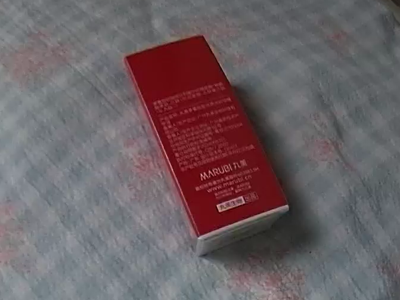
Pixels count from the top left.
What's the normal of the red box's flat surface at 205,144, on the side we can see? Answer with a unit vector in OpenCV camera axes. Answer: (0.04, -0.43, -0.90)
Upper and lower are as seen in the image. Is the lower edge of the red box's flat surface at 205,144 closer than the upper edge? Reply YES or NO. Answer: YES
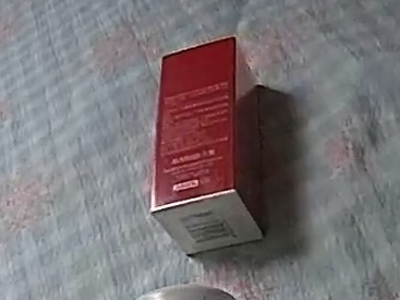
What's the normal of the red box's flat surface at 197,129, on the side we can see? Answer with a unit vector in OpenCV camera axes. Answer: (-0.37, -0.60, -0.71)
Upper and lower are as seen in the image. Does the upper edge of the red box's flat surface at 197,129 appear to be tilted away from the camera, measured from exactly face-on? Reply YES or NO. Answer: YES
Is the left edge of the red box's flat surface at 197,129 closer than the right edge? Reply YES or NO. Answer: NO
